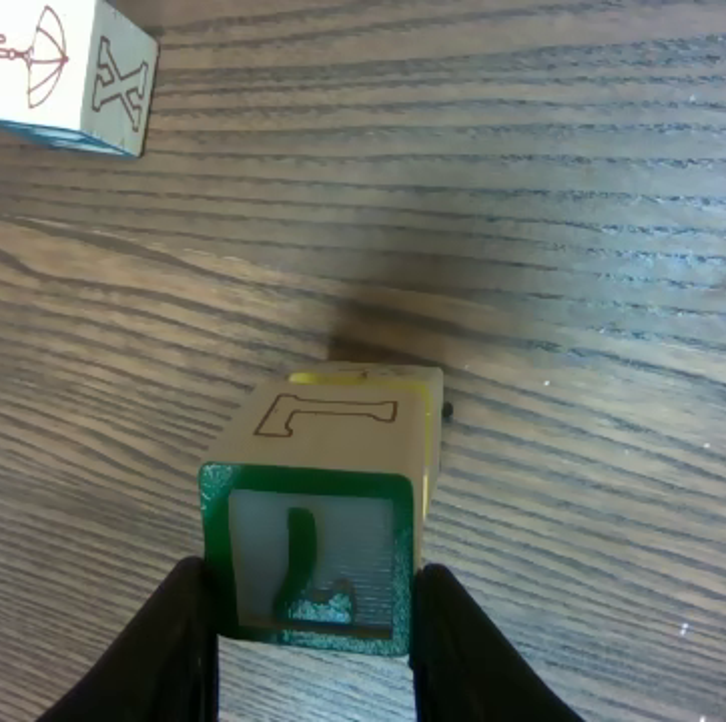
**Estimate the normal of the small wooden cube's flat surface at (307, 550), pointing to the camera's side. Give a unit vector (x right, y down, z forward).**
[-0.06, 0.13, -0.99]

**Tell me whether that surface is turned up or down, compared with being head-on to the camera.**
Down

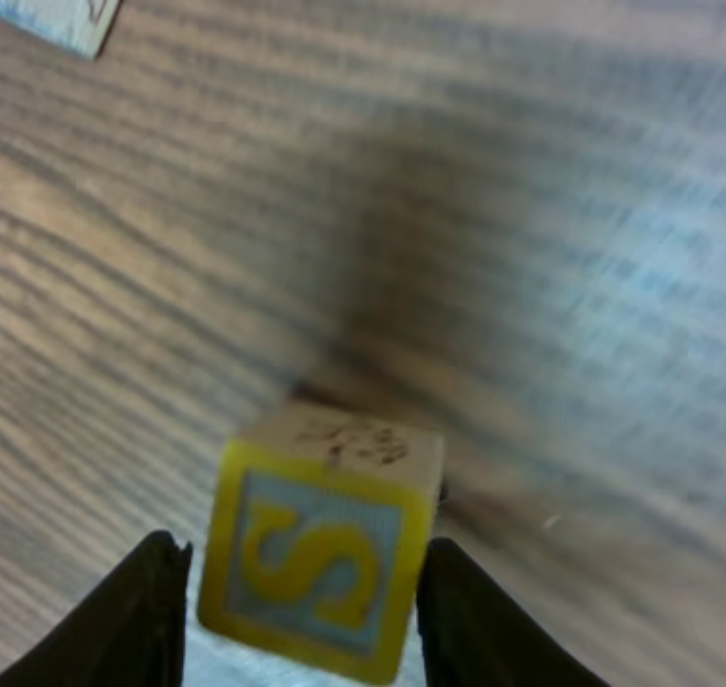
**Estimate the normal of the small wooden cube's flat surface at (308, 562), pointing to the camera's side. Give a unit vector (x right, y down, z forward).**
[-0.11, -0.09, -0.99]

